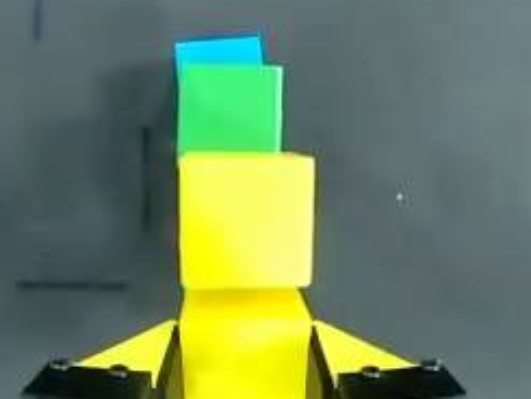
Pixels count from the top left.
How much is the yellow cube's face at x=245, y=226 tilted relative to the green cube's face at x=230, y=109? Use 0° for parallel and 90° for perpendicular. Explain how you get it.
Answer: Normal (right, down, forward): (0.08, 0.18, -0.98)
Other normal: (0.13, 0.14, -0.98)
Result: 4 deg
